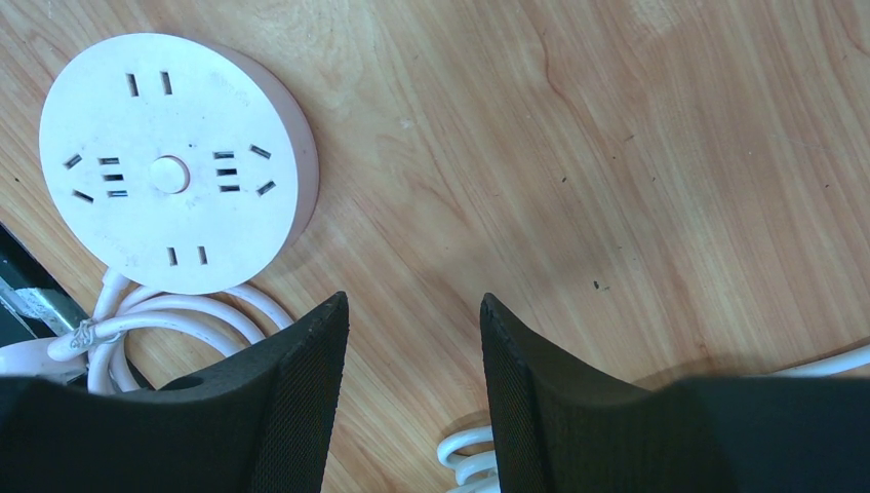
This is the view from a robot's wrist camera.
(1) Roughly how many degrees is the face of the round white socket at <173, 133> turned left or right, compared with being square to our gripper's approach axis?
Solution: Left by 2 degrees.
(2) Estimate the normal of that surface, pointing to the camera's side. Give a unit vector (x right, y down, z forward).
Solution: [-0.02, 0.30, -0.95]
